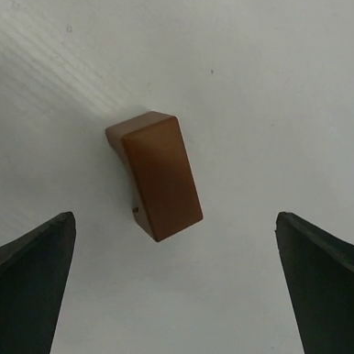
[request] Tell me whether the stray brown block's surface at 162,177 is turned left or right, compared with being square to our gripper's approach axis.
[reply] right
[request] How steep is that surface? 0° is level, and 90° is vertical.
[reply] 0 degrees
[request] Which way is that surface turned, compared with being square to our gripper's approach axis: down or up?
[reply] up
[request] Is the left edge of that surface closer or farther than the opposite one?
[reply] closer
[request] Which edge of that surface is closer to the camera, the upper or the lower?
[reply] the upper edge
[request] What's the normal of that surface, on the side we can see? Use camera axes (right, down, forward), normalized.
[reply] [0.43, 0.24, -0.87]
